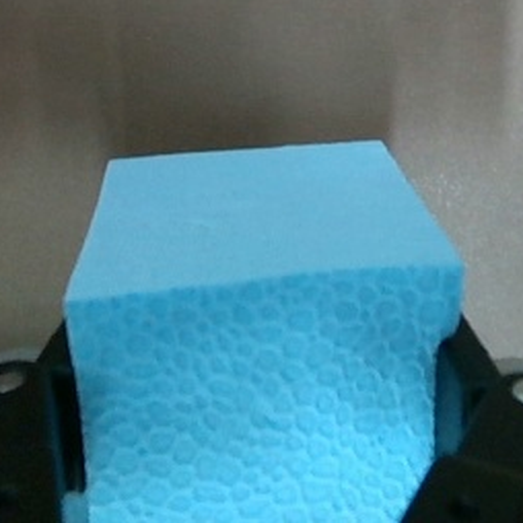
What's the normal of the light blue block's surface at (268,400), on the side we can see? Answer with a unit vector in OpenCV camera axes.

[0.15, 0.43, -0.89]

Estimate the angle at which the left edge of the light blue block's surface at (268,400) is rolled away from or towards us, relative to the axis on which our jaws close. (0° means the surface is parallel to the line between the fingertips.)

Towards us by 13°.

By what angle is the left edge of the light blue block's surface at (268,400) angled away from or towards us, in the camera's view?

Towards us by 12°.

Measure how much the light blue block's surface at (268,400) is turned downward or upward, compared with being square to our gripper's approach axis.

Downward by 6°.

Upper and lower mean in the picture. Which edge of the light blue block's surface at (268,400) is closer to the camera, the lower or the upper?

The upper edge.

